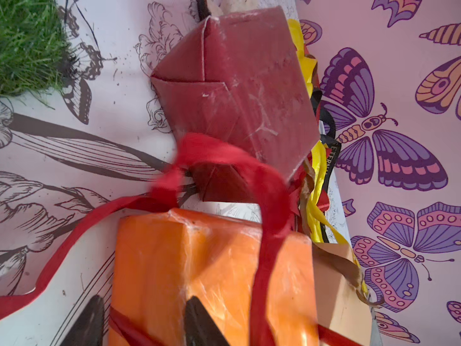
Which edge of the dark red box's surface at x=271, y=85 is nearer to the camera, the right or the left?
left
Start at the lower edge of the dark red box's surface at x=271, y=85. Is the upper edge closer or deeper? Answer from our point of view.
deeper
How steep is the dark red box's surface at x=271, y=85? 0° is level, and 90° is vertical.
2°
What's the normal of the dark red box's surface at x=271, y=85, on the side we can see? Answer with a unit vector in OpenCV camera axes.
[0.81, -0.15, -0.57]
